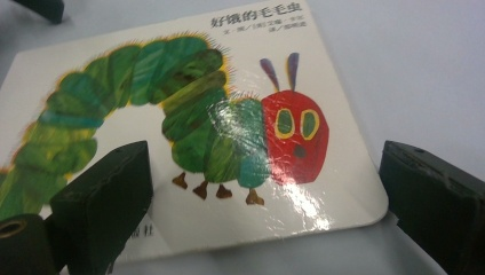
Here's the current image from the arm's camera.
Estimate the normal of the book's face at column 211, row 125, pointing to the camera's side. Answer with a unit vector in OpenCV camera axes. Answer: [-0.14, -0.46, -0.88]
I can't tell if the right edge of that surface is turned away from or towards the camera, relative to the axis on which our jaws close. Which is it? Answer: Towards.
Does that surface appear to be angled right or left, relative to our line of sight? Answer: Left.
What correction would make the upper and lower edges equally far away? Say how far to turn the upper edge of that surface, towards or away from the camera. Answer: Turn it 31° towards the camera.
